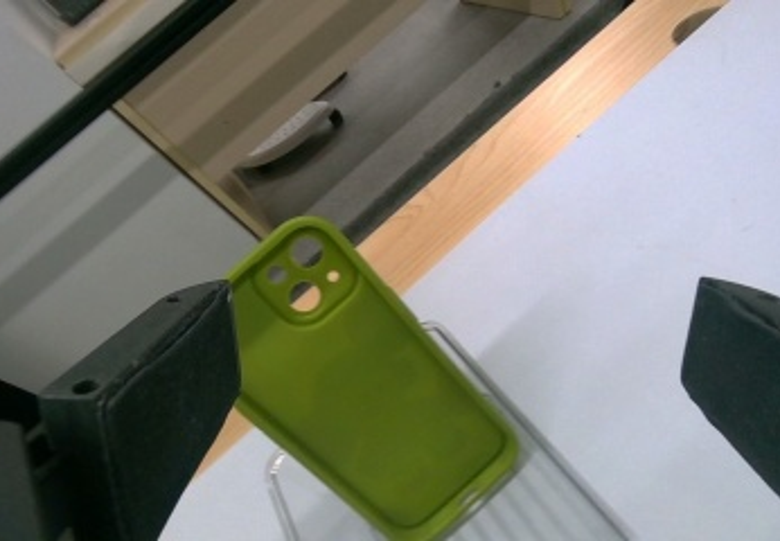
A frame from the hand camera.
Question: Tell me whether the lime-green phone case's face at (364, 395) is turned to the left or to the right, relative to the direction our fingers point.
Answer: Right.

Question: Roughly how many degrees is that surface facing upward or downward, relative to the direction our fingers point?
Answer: 4 degrees up.

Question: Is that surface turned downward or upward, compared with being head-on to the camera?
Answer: Down.

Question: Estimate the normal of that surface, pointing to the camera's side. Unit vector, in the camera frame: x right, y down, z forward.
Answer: [0.19, 0.22, -0.96]

